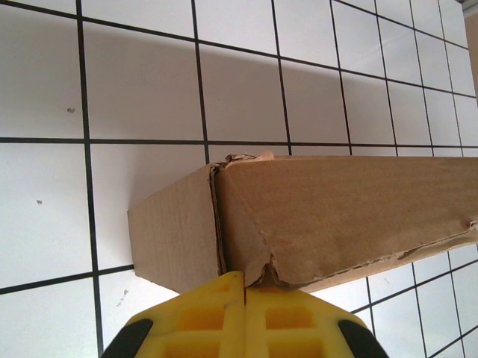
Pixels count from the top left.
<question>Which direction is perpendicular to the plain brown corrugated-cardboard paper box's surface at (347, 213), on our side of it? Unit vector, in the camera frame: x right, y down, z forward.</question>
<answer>(0.35, -0.66, -0.67)</answer>
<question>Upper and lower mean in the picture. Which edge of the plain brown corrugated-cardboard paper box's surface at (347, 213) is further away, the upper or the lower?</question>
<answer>The upper edge</answer>
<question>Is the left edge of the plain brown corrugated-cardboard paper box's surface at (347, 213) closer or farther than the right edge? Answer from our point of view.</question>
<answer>Closer</answer>
